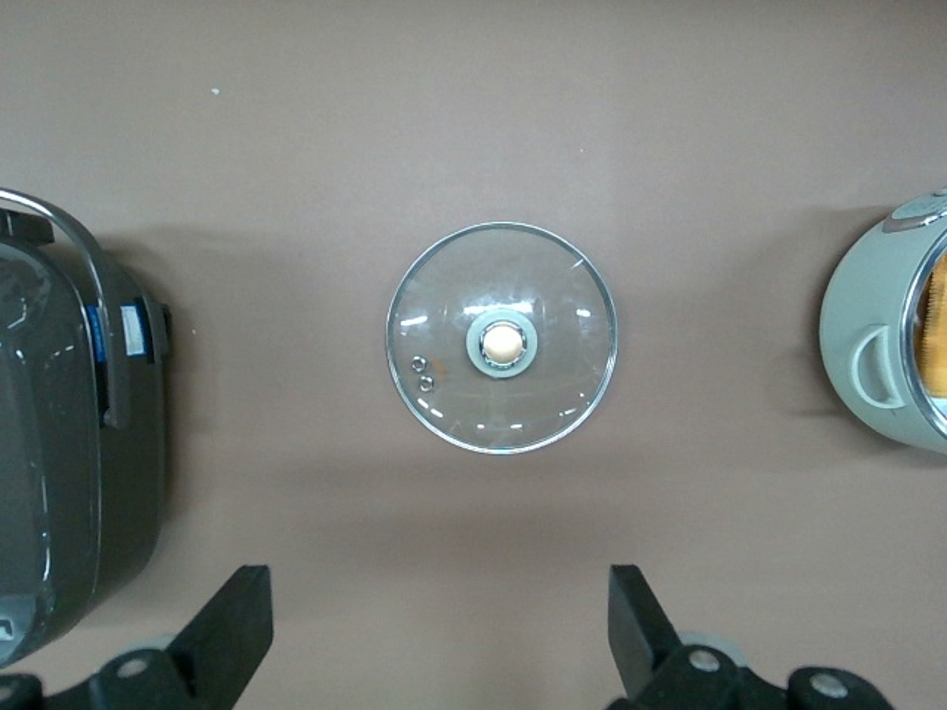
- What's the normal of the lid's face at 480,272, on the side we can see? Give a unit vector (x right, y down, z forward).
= x=0.00, y=0.06, z=-1.00
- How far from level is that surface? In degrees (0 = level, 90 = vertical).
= 0°
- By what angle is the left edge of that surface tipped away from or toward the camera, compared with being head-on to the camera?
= 1° toward the camera
